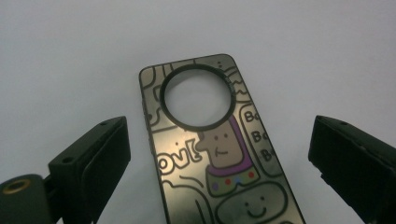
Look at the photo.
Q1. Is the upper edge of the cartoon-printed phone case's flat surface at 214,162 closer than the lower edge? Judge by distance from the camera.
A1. Nope.

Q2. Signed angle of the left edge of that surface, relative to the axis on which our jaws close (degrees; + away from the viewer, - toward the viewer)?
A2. -4

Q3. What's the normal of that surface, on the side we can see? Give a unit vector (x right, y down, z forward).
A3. (0.07, -0.43, -0.90)

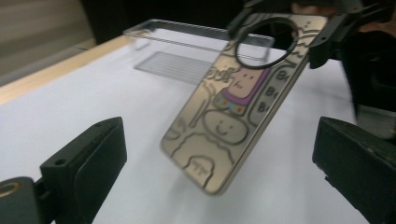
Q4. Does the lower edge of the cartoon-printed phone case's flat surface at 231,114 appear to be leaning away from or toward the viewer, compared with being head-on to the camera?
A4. Toward the viewer.

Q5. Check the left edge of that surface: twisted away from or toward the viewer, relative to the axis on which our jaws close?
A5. Away from the viewer.

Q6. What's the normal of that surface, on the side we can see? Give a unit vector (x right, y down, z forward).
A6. (-0.49, -0.44, -0.75)

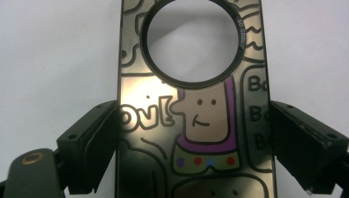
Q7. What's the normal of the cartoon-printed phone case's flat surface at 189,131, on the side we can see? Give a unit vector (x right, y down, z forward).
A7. (0.01, -0.12, -0.99)

